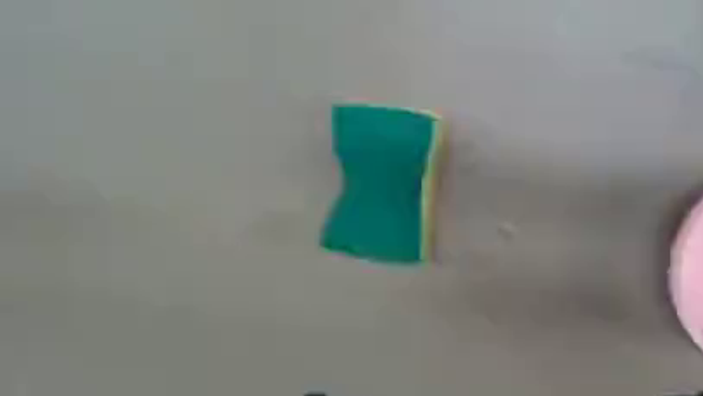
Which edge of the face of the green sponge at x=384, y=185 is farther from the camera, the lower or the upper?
Lower
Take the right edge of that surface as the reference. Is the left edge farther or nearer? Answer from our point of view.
Farther
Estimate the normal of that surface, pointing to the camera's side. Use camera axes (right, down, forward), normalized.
[-0.37, 0.19, -0.91]
